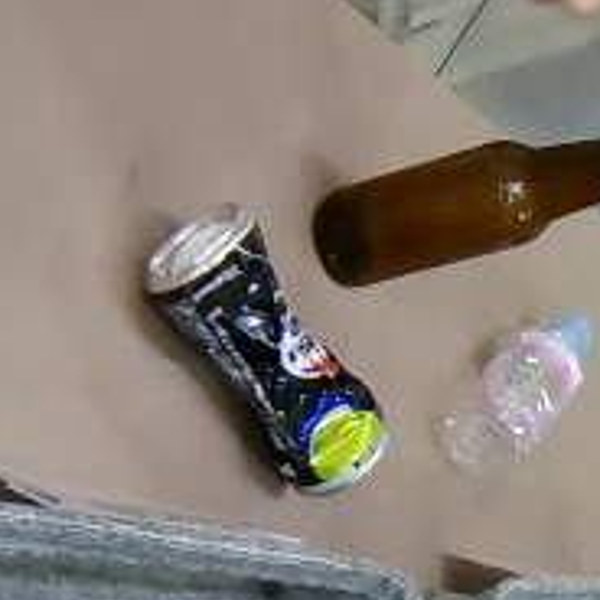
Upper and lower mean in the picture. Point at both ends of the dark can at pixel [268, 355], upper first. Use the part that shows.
[180, 229] and [359, 478]
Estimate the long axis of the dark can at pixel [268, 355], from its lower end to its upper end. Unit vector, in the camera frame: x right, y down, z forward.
[-0.50, -0.73, -0.47]
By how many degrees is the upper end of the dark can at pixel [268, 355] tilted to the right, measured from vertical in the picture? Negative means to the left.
-36
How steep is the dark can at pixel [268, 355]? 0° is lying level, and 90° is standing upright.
2 degrees.
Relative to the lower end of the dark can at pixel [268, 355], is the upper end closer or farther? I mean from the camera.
Closer.
